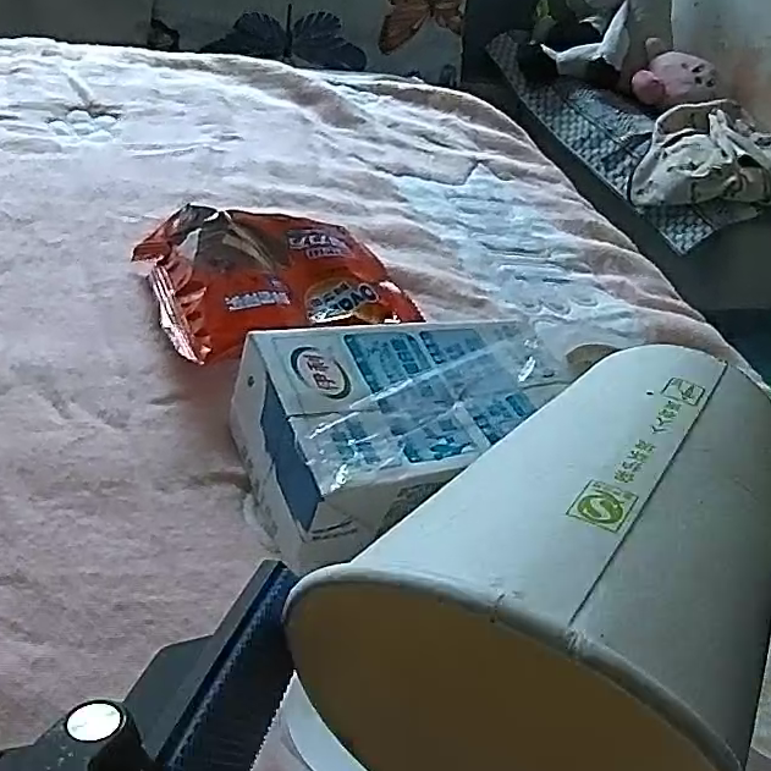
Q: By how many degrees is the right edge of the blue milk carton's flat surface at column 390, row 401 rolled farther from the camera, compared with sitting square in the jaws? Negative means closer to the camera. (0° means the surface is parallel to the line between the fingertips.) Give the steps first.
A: Normal (right, down, forward): (0.29, -0.70, -0.65)
Line between the fingertips: (0.98, 0.01, -0.18)
Result: 23
